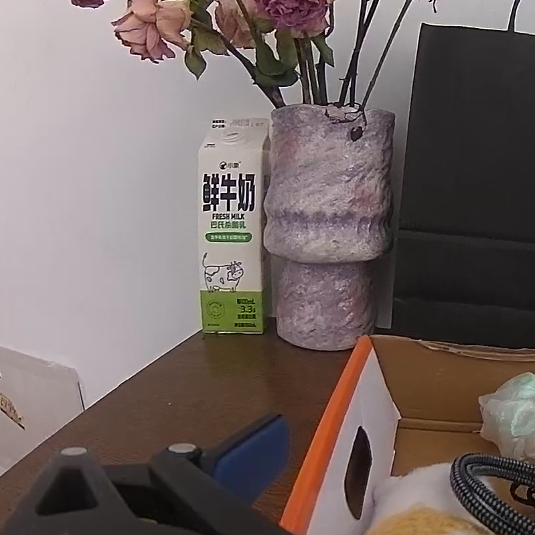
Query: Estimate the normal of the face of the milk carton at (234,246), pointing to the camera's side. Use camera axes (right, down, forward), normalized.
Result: x=-0.18, y=0.20, z=-0.96
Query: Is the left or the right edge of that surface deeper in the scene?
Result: The left edge
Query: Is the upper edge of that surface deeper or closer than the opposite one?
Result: Closer
